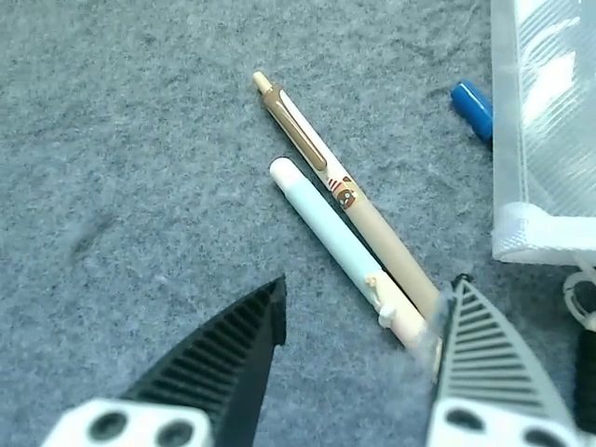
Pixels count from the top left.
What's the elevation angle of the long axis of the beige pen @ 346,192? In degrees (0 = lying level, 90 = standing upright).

3 degrees.

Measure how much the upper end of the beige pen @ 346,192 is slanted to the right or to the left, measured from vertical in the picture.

Left by 37 degrees.

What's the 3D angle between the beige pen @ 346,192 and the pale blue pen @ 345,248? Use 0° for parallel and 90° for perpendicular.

5 degrees.

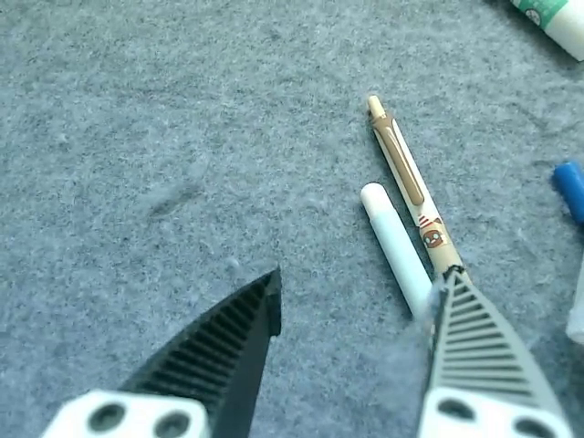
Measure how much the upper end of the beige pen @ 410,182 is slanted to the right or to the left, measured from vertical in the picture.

Left by 24 degrees.

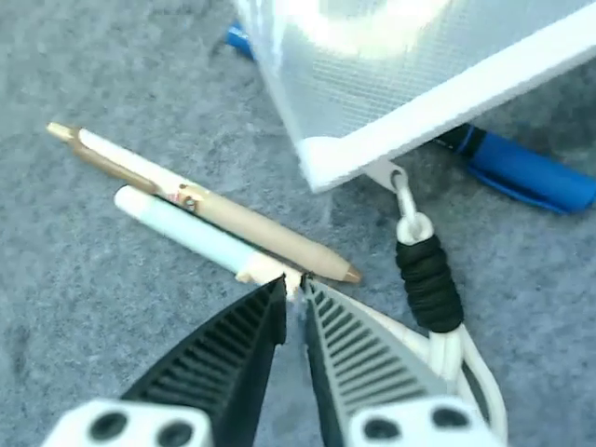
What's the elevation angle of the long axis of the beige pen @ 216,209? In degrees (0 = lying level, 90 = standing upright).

1 degree.

